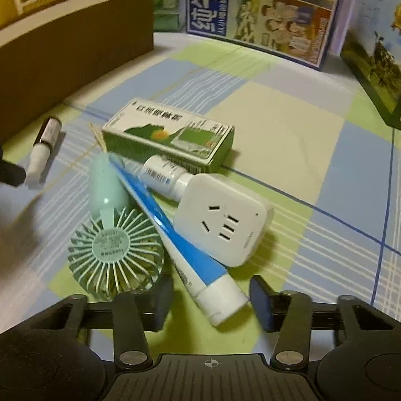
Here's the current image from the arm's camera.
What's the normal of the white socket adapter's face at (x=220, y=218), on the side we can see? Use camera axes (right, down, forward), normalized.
x=-0.39, y=0.02, z=-0.92
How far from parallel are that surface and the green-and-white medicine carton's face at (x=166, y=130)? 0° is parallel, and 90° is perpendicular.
40 degrees
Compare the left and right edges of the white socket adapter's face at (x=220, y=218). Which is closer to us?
the right edge
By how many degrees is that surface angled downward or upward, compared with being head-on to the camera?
downward by 5 degrees
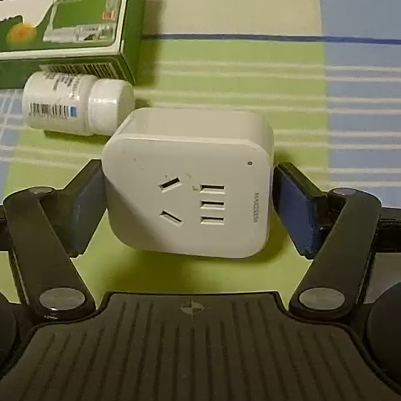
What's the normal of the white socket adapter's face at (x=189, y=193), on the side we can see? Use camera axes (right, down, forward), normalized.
x=-0.12, y=0.55, z=-0.82
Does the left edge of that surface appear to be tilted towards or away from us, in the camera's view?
away from us
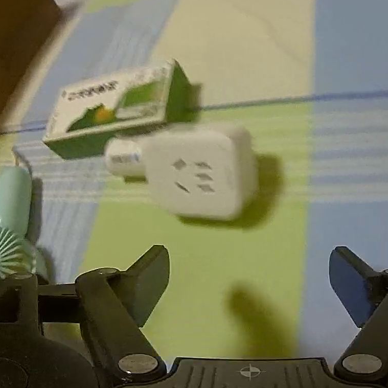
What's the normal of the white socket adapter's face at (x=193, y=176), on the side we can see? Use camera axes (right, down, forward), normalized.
x=-0.45, y=0.29, z=-0.84
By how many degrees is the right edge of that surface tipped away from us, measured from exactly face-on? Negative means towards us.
-28
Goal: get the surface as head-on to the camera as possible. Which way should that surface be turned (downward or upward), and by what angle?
turn it upward by 16 degrees
